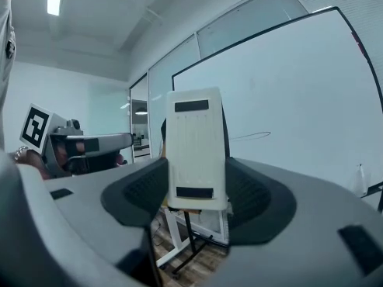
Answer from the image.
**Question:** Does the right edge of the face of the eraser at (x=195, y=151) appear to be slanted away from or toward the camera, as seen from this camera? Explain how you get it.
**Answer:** Normal (right, down, forward): x=-0.25, y=0.09, z=-0.96
Result: toward

